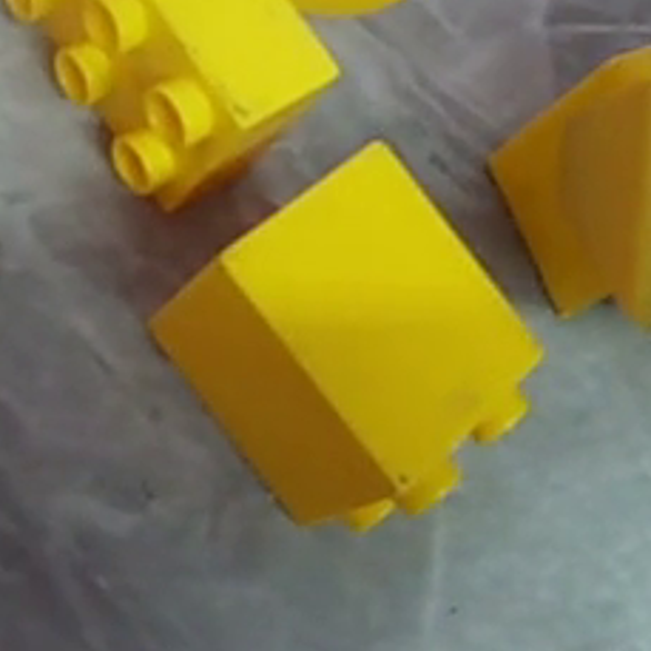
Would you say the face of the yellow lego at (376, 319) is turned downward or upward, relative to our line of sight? up
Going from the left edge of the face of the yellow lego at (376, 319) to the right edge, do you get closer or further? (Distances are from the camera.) further
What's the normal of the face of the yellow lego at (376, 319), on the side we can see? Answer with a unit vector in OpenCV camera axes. [0.38, -0.26, -0.89]
